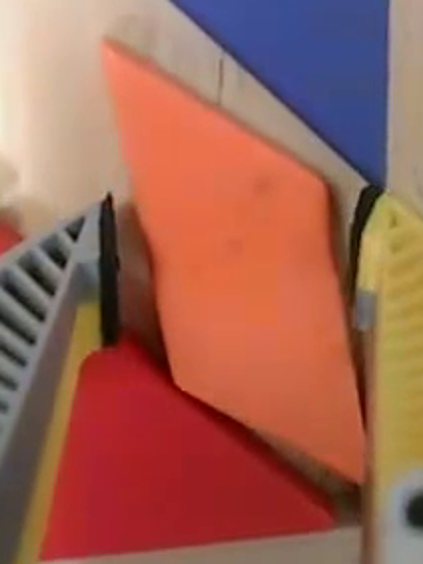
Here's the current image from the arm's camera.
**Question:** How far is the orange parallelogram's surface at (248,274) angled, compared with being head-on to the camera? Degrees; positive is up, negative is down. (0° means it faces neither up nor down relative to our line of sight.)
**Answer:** -27

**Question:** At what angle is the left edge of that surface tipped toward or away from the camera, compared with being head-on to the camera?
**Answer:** Toward by 8°

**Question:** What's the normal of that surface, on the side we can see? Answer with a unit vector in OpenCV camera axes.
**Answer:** [0.08, 0.46, -0.88]

